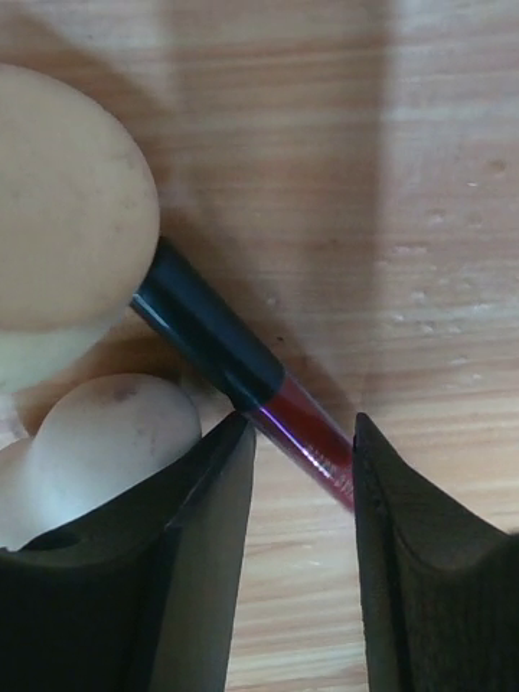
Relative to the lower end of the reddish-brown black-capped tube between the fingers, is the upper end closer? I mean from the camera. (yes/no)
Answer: Yes
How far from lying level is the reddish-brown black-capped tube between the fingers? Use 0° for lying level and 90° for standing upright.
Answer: 2°
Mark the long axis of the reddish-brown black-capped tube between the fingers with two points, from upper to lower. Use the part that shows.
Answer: 135,260 and 365,494
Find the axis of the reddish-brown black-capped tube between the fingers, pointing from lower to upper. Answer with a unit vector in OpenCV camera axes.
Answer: (-0.57, -0.62, -0.55)
